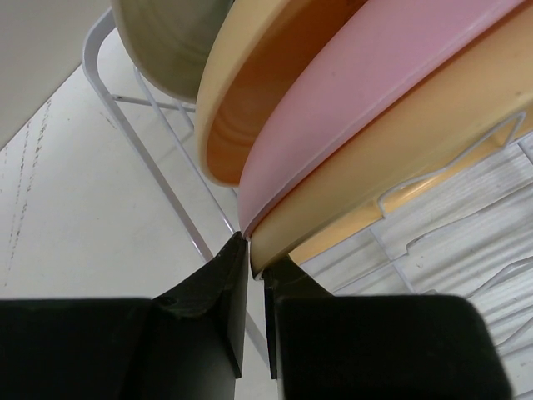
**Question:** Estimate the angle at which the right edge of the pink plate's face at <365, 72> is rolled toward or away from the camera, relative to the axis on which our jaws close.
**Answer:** Toward the camera by 45°

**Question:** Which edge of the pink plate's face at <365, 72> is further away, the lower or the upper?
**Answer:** The upper edge

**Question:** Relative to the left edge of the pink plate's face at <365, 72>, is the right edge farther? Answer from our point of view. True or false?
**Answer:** False

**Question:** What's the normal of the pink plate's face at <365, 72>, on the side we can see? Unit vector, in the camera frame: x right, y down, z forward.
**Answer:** x=-0.71, y=-0.08, z=-0.70

